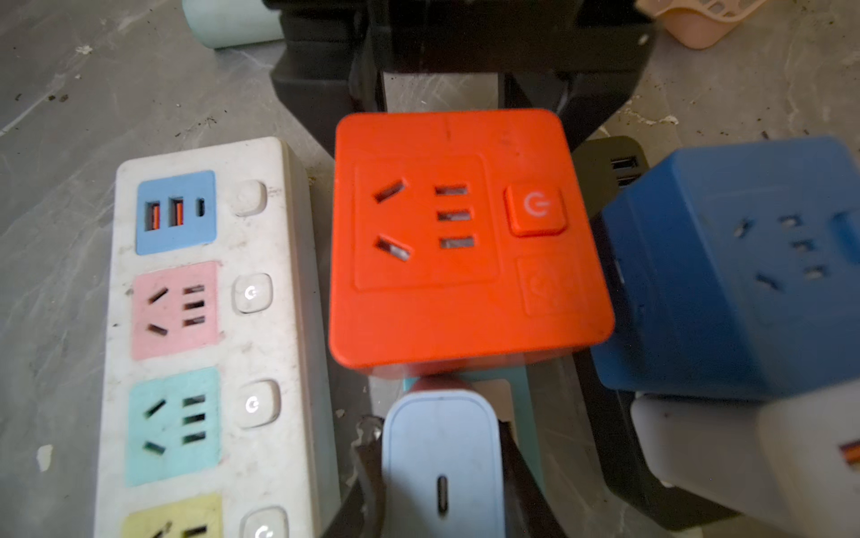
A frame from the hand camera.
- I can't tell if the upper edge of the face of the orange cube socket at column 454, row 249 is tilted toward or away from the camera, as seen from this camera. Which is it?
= away
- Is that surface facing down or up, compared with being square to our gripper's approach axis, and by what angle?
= 45 degrees up
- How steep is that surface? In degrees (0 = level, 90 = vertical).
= 3 degrees
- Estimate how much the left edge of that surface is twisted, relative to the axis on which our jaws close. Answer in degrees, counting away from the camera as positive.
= -3
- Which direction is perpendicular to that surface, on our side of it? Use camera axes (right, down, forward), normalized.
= (0.02, -0.31, -0.95)
